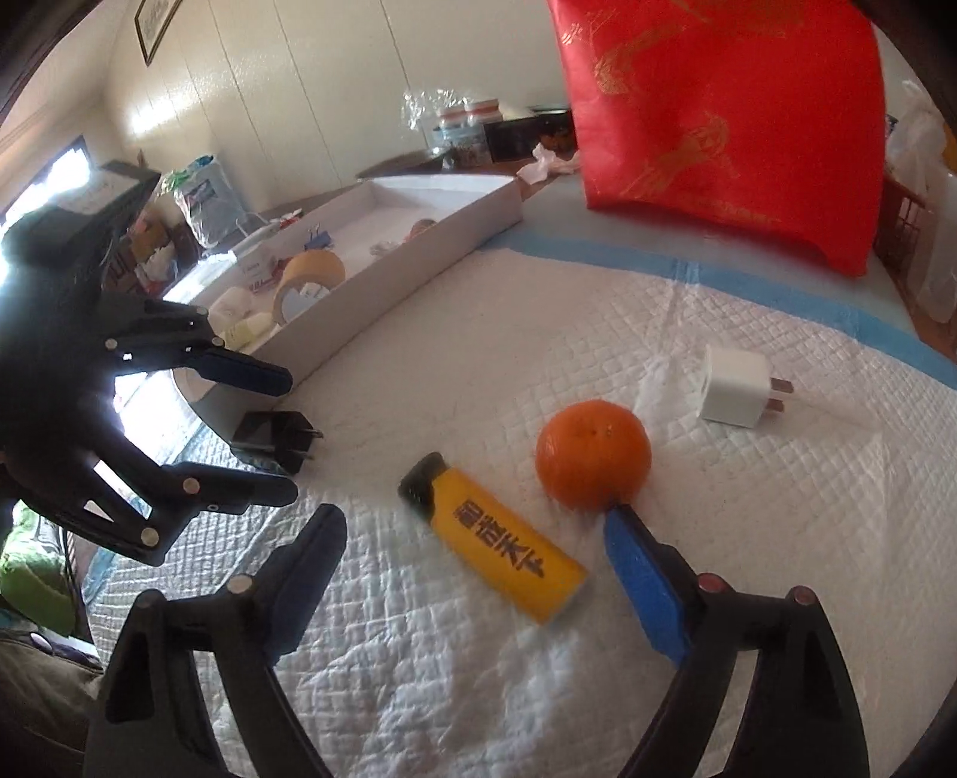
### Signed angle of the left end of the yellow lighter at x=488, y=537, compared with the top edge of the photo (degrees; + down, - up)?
-40

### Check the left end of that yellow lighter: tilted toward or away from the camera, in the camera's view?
away

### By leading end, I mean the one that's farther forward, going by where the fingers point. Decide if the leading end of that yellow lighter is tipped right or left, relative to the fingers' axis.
left

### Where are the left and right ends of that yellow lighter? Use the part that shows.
x=411, y=470 and x=569, y=601

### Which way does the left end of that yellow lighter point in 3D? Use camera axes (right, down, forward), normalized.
(-0.70, -0.41, 0.59)

